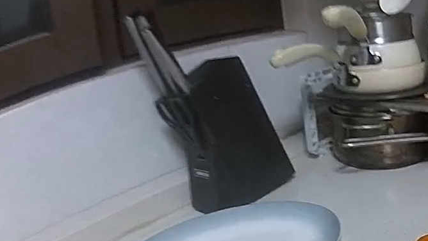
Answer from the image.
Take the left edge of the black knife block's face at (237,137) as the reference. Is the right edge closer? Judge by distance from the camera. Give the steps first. Normal (right, down, forward): x=0.57, y=0.08, z=-0.82
Result: No
